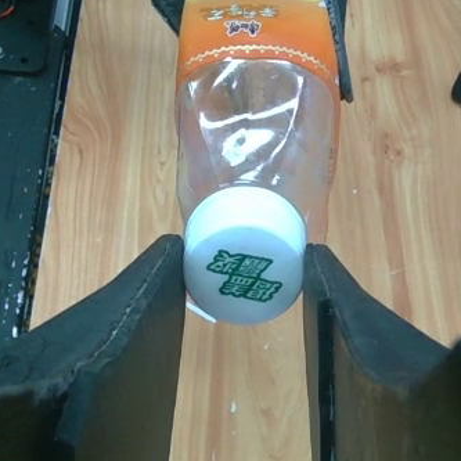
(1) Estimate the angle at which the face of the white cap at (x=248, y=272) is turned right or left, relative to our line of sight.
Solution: 2 degrees left
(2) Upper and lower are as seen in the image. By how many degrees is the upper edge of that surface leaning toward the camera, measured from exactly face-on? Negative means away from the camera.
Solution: 37
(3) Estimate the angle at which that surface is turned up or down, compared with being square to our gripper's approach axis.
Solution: 21 degrees up
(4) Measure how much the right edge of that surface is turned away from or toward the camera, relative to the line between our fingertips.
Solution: 0 degrees
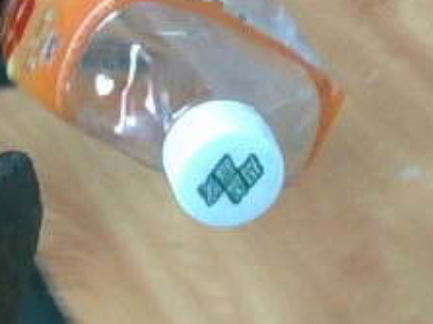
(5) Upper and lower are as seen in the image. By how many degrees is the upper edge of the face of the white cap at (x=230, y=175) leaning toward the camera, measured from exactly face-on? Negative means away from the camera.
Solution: 24
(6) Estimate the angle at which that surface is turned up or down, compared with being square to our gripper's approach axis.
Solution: 32 degrees up
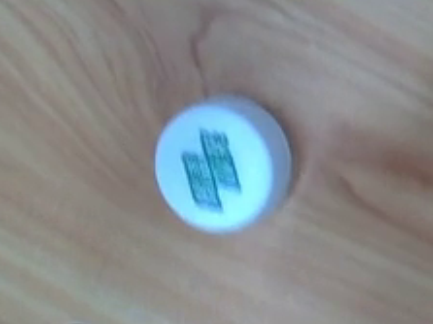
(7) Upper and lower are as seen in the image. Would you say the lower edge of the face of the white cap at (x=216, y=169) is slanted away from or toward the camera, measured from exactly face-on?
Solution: away
